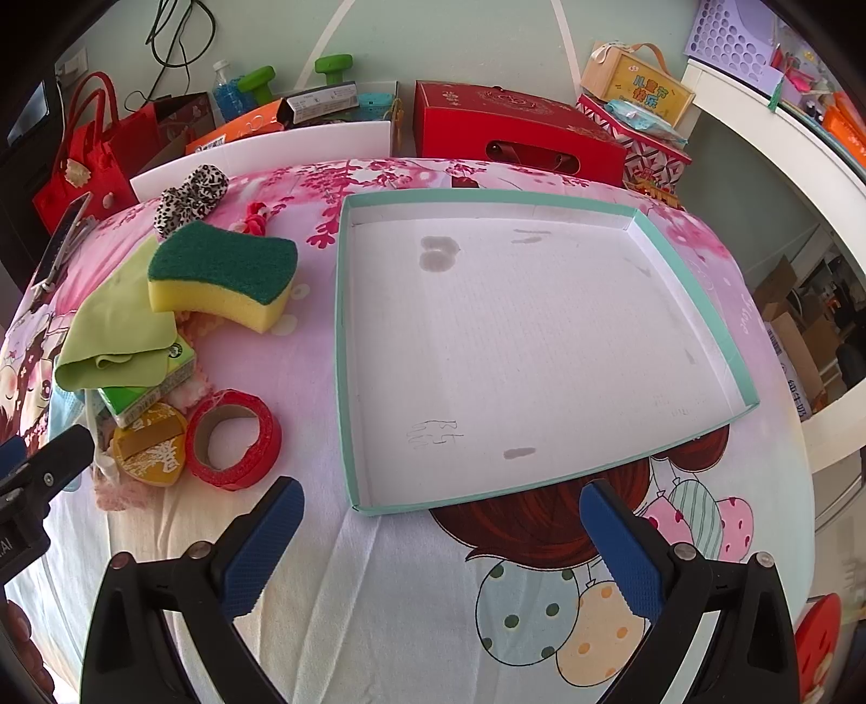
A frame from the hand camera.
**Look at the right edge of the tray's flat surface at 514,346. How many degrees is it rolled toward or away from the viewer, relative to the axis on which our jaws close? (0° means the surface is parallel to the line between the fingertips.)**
4 degrees away

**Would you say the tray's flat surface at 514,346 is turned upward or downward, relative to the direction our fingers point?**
up

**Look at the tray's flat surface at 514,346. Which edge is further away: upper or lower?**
upper

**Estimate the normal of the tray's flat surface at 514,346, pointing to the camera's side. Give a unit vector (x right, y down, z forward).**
[0.06, -0.54, -0.84]

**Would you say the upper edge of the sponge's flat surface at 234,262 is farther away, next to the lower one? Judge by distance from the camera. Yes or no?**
yes

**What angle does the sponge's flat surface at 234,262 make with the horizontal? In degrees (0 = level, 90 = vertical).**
26 degrees

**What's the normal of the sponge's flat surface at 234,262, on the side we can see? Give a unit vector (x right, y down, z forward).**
[0.44, -0.65, -0.62]

